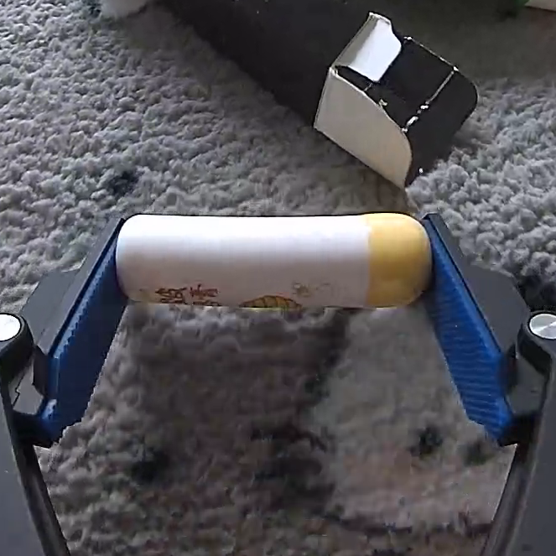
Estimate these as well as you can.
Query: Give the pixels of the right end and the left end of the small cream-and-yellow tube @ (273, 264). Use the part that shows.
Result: (431, 257) and (115, 259)
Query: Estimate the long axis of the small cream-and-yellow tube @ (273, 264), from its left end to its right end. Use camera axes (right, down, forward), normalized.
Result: x=1.00, y=-0.01, z=-0.03
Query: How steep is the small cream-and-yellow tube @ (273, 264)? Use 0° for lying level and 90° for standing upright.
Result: 2°
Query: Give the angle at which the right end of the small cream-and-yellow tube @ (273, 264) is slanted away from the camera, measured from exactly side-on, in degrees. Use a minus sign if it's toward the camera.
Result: -2
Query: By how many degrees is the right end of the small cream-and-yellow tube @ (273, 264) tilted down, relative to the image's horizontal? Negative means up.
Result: 0
